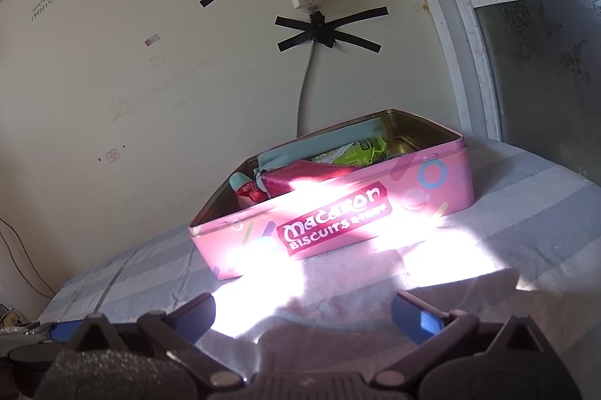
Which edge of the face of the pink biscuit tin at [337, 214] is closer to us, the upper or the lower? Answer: Upper
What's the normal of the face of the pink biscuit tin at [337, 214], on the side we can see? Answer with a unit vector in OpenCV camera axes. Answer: [-0.05, 0.40, -0.92]
